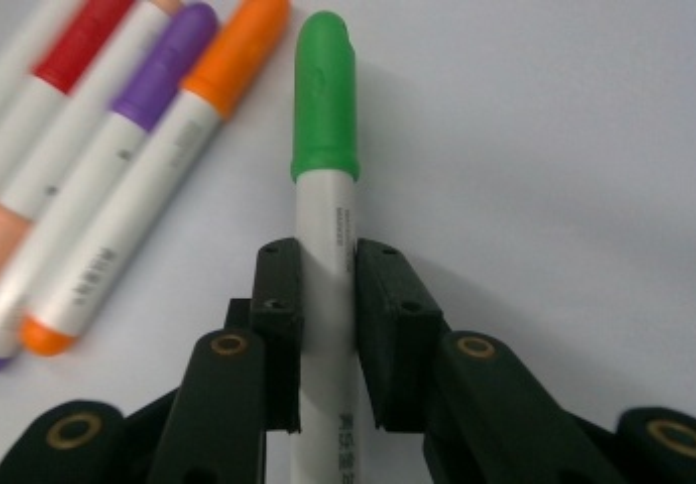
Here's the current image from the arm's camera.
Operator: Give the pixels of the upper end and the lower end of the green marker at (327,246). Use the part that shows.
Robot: (323,12) and (331,482)
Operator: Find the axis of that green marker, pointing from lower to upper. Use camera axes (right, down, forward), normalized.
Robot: [-0.03, -0.98, 0.22]
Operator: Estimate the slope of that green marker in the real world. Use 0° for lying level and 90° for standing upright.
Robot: 0 deg
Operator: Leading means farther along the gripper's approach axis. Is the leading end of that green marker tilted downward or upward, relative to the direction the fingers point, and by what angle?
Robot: upward by 59 deg
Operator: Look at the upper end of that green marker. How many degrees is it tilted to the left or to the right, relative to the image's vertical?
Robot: to the left by 1 deg
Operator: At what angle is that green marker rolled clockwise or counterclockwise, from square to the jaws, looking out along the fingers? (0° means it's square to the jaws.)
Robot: 0 deg
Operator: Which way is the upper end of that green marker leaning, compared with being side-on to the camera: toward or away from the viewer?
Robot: away from the viewer
